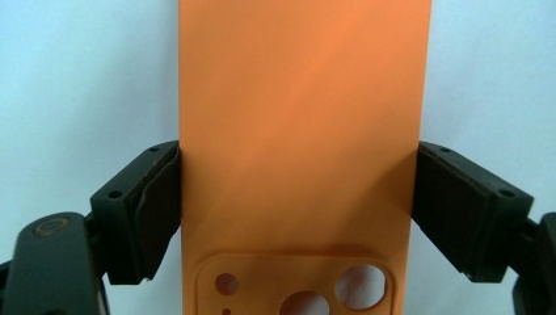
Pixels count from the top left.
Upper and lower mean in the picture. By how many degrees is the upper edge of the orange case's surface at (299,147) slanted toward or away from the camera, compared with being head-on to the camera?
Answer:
Toward the camera by 6 degrees
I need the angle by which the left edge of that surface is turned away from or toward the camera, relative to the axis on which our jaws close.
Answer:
Toward the camera by 1 degree
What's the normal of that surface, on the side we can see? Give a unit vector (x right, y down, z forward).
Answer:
[0.01, 0.13, -0.99]
